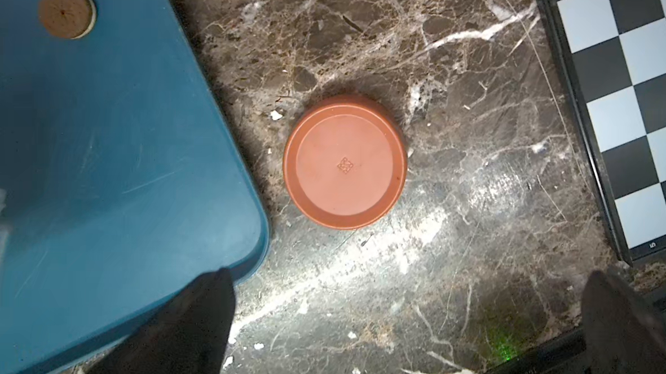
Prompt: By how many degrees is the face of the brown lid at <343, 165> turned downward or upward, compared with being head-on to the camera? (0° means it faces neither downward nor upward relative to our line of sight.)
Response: Down by 16 degrees

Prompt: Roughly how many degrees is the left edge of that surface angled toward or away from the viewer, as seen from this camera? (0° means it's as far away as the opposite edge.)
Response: Away by 8 degrees

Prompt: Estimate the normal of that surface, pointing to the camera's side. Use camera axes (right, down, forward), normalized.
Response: (-0.15, 0.32, -0.93)

